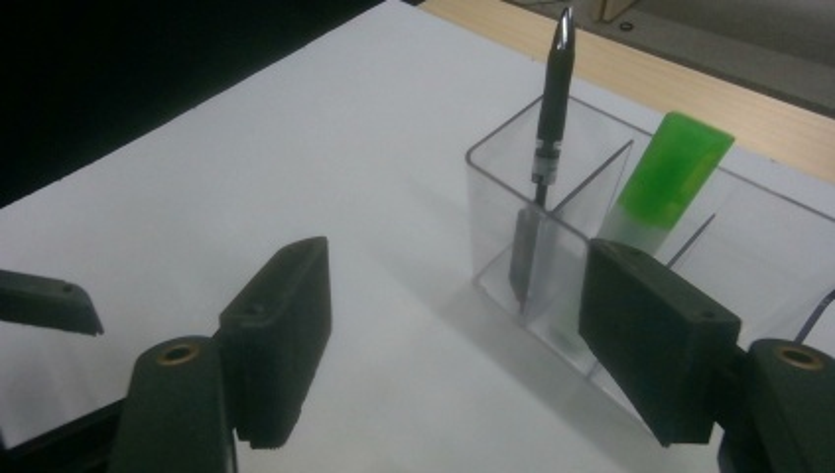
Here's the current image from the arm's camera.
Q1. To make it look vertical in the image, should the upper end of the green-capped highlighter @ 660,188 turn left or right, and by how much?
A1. Turn it 34 degrees left

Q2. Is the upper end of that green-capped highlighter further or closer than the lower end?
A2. Closer

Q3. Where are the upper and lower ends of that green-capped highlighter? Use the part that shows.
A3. 705,123 and 621,247

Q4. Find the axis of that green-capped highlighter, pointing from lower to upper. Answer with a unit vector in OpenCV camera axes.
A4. (0.27, -0.79, -0.55)

